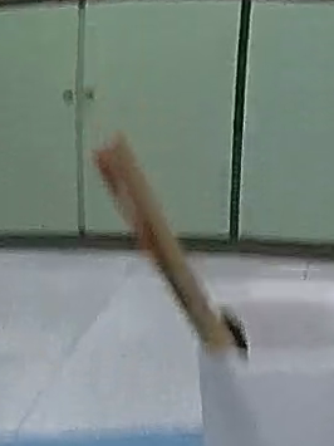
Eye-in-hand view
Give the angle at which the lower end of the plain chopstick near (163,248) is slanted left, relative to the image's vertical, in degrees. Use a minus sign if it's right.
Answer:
-30
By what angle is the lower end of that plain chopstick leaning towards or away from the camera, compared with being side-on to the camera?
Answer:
Away by 28°.
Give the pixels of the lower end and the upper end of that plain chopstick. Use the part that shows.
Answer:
(224,352) and (105,143)
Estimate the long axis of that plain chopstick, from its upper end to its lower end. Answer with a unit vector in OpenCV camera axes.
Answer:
x=0.44, y=0.78, z=0.44
